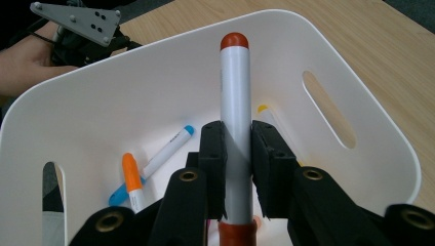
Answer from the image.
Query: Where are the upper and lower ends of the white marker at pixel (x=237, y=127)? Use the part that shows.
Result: (x=234, y=33) and (x=239, y=224)
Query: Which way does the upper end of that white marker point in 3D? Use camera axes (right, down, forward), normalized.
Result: [-0.02, -0.99, 0.13]
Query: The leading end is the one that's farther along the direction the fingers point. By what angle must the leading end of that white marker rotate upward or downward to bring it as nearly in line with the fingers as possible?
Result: turn it 65 deg downward
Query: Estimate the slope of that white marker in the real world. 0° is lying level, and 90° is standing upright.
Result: 19 deg
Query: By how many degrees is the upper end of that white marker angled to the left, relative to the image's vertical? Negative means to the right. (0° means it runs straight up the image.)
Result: 2
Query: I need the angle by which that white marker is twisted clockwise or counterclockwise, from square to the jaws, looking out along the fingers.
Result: 1 deg counterclockwise
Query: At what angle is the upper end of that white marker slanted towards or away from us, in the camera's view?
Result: 7 deg away from us
